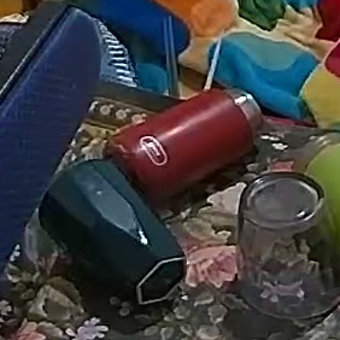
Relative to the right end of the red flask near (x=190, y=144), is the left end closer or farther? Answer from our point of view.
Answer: closer
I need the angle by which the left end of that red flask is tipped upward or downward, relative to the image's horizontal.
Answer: down by 27 degrees
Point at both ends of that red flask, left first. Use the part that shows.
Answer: (x=119, y=180) and (x=260, y=107)
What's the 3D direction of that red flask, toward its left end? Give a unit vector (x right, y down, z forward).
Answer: x=-0.79, y=0.44, z=-0.43
